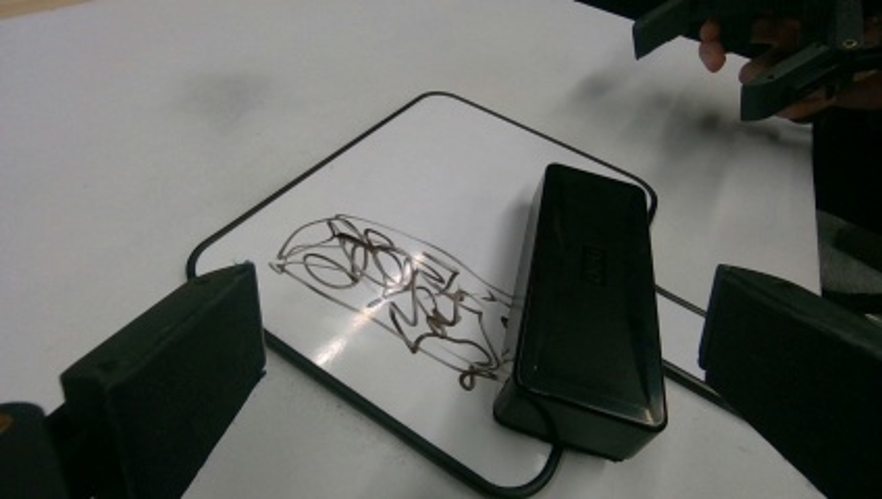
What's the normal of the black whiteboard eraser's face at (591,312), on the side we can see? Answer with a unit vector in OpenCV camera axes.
[0.16, -0.67, -0.73]
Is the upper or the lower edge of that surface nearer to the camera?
Lower.
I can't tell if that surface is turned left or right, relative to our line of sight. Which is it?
Right.
